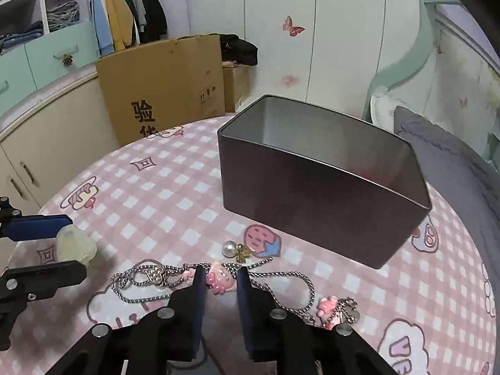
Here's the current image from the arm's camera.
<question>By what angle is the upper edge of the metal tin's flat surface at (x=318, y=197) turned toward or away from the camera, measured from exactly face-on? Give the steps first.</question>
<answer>Normal (right, down, forward): x=-0.41, y=0.60, z=-0.69
Result: 39 deg toward</answer>
